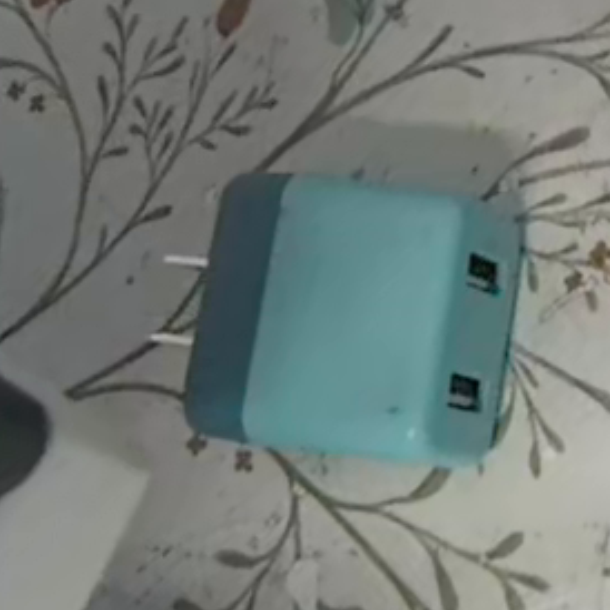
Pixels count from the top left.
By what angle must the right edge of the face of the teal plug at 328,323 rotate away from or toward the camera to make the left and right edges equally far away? turn it away from the camera by 31°
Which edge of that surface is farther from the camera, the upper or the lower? upper
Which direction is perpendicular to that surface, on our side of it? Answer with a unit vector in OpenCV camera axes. [-0.52, -0.15, -0.84]
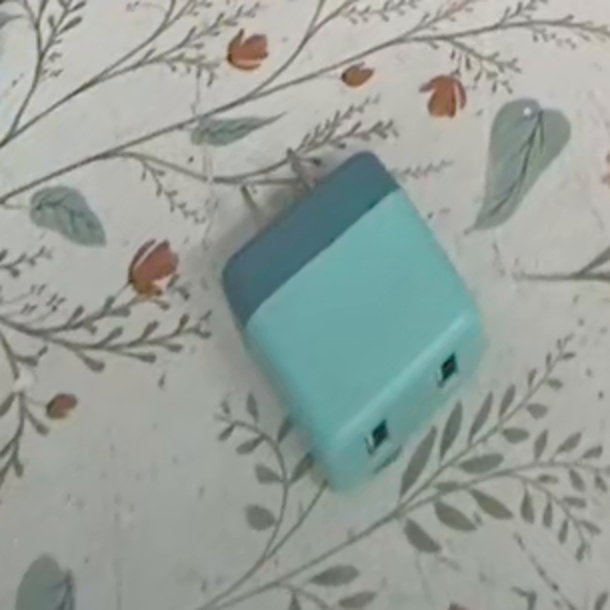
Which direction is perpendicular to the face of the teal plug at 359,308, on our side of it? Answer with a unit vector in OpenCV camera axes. [-0.14, -0.36, -0.92]
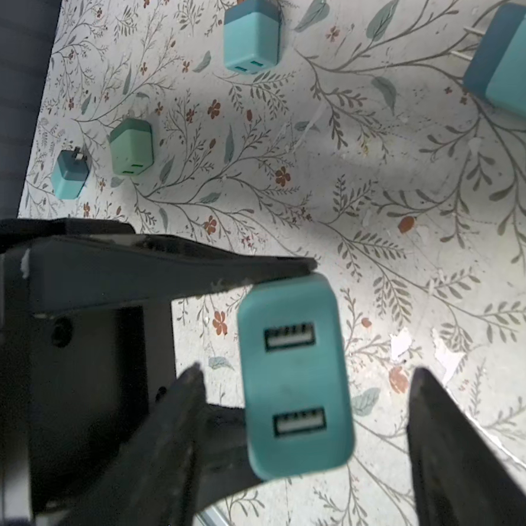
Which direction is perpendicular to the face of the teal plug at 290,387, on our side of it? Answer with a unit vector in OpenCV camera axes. [-0.11, 0.05, -0.99]
